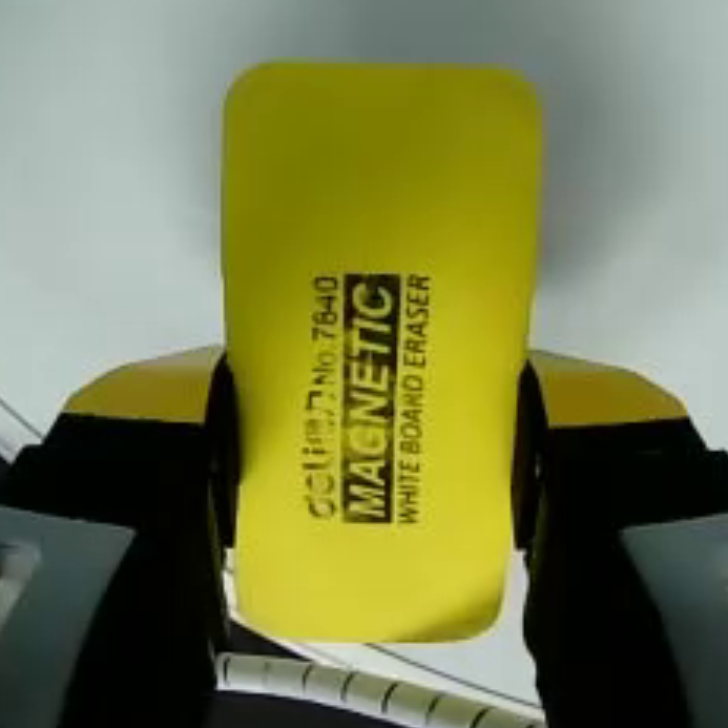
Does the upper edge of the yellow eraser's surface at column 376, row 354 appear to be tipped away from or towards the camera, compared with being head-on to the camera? Towards the camera
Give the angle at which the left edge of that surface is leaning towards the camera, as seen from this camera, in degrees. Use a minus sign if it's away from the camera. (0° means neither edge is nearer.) -1
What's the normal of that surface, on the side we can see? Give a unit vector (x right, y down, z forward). x=-0.03, y=0.30, z=-0.95
